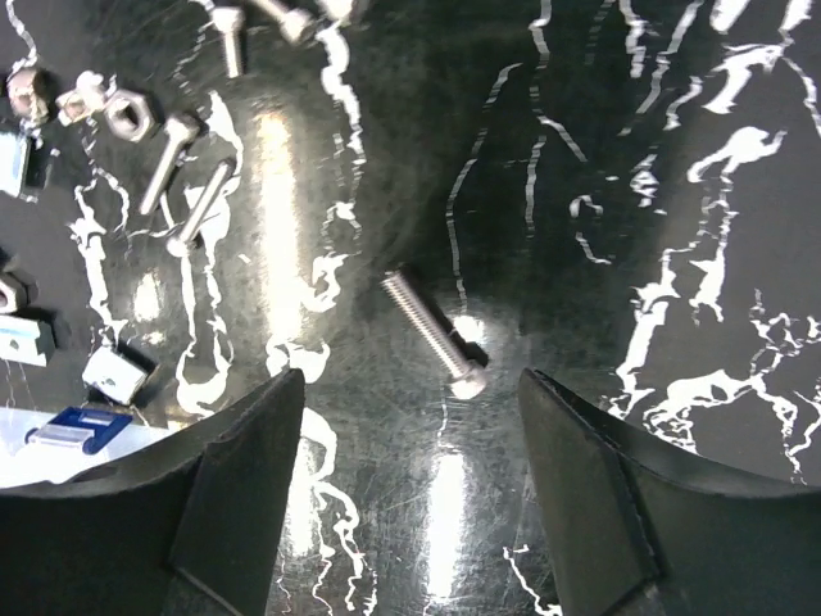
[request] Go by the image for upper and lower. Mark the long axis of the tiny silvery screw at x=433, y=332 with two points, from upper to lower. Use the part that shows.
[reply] x=386, y=273 and x=480, y=392
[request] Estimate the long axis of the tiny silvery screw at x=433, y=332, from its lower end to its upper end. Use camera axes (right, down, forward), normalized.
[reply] [-0.61, -0.78, -0.12]
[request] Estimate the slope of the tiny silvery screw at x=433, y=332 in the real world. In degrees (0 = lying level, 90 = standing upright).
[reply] 8 degrees.
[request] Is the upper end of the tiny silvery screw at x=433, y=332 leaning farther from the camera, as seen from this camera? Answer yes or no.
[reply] No.
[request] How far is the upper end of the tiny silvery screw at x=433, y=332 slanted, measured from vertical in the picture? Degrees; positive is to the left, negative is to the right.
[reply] 38
